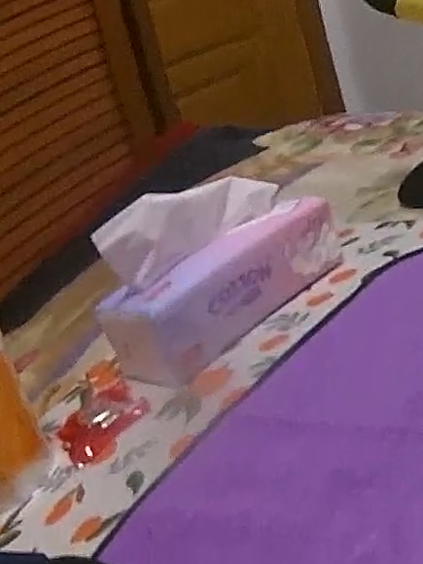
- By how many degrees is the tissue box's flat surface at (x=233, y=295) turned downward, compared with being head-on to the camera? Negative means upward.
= 4
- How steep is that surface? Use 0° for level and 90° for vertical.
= 88°
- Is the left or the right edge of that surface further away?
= right
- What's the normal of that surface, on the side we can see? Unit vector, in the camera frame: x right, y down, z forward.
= x=0.54, y=0.04, z=-0.84
